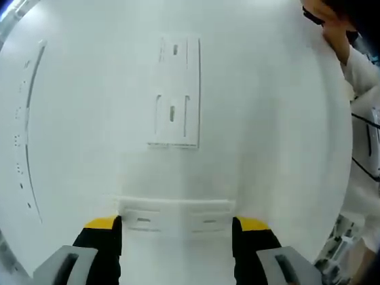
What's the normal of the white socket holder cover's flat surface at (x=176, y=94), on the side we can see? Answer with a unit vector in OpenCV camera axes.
[0.05, 0.03, -1.00]
